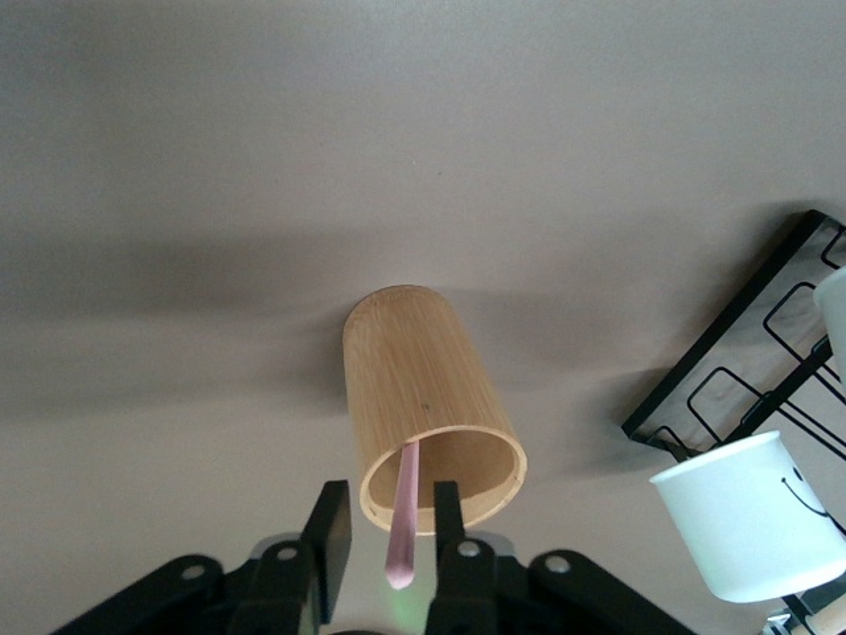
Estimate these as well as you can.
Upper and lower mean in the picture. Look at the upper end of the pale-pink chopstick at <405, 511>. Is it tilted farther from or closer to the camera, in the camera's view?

farther

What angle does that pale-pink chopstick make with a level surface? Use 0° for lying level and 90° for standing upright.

64°

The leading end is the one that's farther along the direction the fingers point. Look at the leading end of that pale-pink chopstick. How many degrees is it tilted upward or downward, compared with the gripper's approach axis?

up by 4°

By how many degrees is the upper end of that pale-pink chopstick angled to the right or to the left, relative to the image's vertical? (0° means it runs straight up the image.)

right by 6°

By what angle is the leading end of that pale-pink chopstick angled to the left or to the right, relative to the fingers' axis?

right by 2°

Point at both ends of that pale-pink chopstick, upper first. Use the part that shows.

<412, 440> and <396, 589>

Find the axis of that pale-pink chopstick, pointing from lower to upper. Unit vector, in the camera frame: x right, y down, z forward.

(0.03, -0.18, 0.98)

